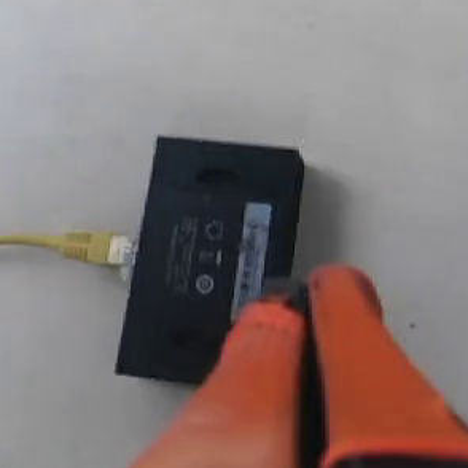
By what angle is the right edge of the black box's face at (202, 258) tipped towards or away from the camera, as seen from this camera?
Towards by 17 degrees.
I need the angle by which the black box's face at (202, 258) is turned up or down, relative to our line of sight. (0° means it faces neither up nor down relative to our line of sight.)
Up by 2 degrees.
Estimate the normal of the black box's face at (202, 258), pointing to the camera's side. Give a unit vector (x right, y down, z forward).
[-0.25, -0.06, -0.97]
